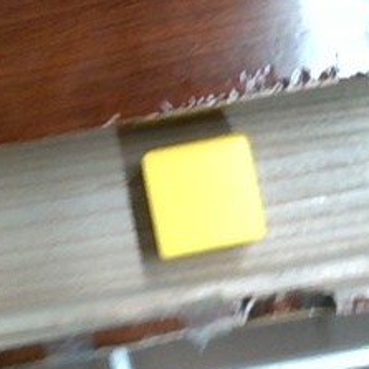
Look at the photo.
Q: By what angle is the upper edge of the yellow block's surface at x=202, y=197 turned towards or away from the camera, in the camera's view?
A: Away from the camera by 2°.
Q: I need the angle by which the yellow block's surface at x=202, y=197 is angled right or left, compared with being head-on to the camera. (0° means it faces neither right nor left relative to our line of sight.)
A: Right by 2°.
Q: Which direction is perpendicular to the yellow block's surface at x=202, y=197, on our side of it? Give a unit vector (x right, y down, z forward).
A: x=0.00, y=-0.06, z=-1.00
